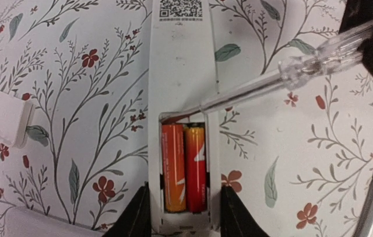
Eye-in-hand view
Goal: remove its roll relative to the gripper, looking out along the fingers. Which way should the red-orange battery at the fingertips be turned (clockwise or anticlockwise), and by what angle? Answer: 0°.
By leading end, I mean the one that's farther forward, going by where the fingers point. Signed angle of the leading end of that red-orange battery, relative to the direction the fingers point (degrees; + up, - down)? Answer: 50
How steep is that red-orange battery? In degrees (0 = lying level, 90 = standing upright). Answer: 2°.
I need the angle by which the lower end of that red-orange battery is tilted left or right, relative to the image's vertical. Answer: 0°.
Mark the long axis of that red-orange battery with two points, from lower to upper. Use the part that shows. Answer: (x=196, y=212) and (x=195, y=127)
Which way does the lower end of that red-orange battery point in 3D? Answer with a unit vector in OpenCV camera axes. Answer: [0.01, 0.99, -0.13]
